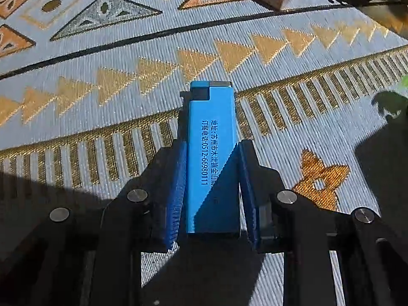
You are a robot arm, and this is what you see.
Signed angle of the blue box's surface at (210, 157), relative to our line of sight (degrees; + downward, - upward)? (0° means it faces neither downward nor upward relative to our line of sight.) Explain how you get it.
Normal (right, down, forward): x=0.01, y=-0.35, z=-0.94
Result: -19
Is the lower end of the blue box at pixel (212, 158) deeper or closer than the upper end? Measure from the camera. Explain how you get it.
Ends: lower (213, 236); upper (210, 81)
Axis, upper to lower (right, down, forward): x=0.00, y=0.94, z=-0.35
Result: Closer.
